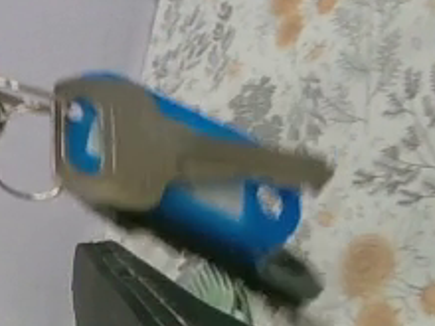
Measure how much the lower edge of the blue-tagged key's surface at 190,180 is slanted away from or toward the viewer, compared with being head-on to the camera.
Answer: Toward the viewer by 12°.
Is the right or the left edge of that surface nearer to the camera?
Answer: The left edge.
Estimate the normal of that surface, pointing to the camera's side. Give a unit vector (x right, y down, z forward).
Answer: [0.52, -0.20, -0.83]
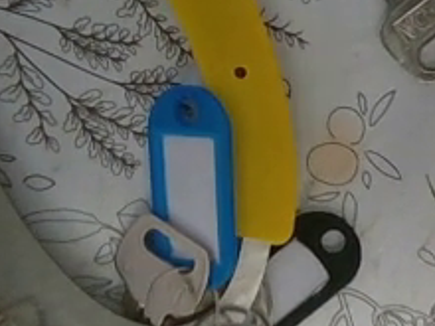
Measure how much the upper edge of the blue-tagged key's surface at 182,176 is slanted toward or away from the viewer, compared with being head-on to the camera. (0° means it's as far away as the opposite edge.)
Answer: Toward the viewer by 16°.
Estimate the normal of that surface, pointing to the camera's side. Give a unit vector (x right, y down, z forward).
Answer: [-0.28, 0.24, -0.93]
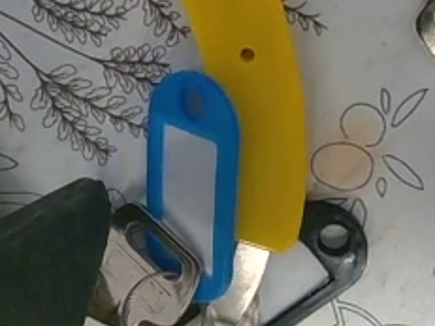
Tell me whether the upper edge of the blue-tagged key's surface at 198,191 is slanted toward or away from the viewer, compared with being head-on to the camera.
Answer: Toward the viewer.
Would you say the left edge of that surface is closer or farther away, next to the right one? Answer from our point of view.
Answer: Farther away.
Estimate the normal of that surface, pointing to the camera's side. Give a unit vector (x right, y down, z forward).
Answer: [-0.36, 0.37, -0.85]
